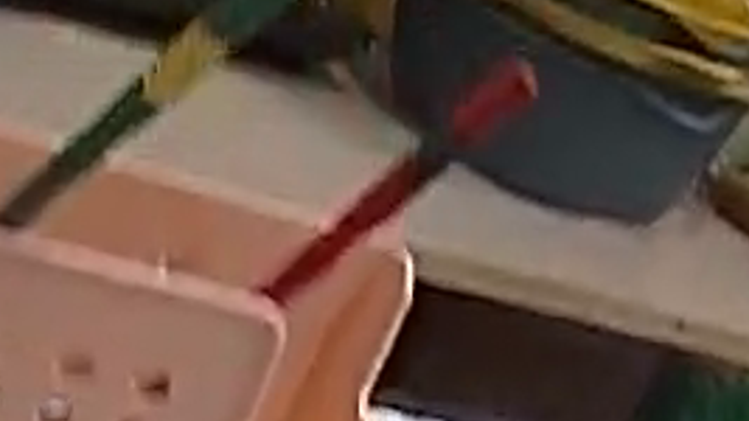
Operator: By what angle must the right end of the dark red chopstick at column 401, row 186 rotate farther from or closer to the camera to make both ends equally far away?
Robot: Turn it 5 degrees farther from the camera
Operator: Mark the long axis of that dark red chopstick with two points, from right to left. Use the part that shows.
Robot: column 535, row 70 and column 265, row 300
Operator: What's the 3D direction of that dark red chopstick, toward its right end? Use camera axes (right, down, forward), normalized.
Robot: (0.77, -0.63, -0.11)
